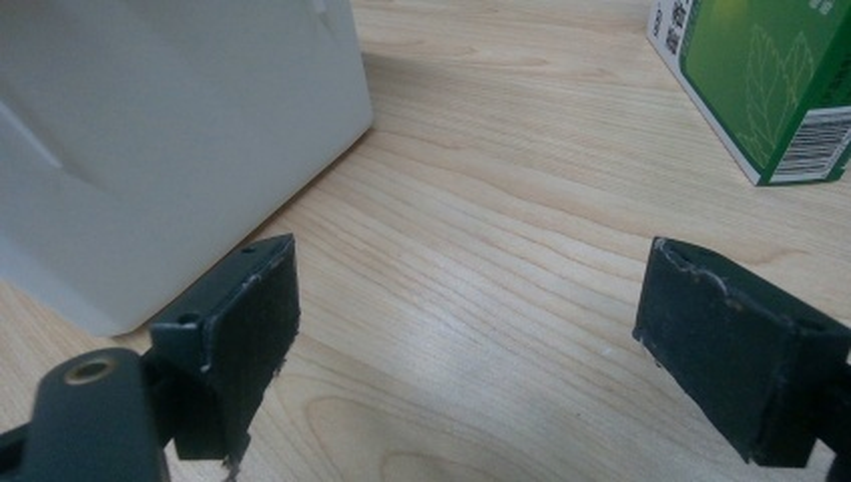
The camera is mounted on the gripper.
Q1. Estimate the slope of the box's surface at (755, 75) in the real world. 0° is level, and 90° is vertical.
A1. 89°

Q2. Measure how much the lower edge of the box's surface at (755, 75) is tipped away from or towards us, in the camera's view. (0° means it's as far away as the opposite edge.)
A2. away from us by 3°

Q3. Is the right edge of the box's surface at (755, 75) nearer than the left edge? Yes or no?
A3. yes

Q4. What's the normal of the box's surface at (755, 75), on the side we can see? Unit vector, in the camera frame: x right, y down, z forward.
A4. x=-0.99, y=0.08, z=0.13

